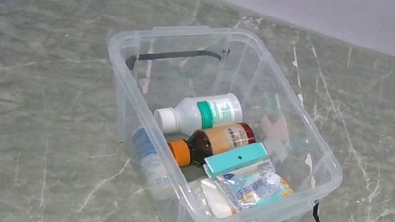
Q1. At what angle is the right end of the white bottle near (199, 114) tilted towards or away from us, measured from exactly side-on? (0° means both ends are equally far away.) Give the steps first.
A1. Ends: right (241, 105); left (156, 124)
Axis, left to right (right, down, forward): x=0.94, y=-0.24, z=0.24
Result: Away by 14 degrees

